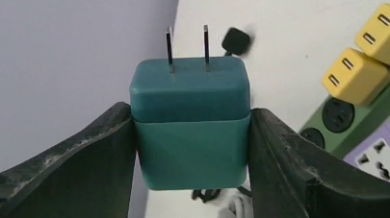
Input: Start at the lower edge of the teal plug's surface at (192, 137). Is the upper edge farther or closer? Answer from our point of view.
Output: closer
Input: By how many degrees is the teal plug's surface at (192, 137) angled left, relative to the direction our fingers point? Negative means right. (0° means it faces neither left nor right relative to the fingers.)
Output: 2
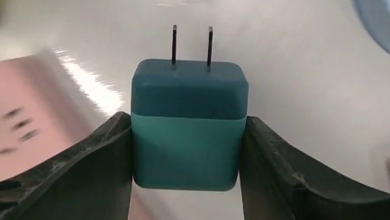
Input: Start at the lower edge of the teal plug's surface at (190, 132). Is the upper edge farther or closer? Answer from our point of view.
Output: closer
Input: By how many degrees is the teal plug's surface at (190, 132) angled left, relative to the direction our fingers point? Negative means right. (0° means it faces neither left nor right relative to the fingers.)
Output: -2
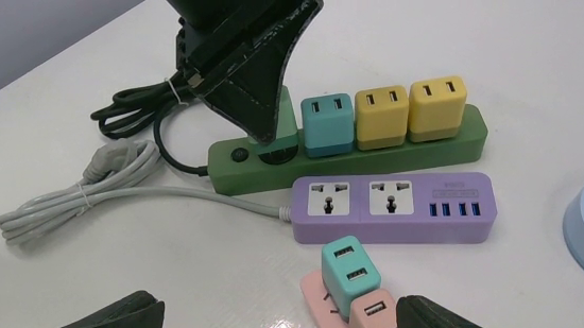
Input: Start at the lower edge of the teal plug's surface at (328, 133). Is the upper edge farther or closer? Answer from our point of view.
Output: closer
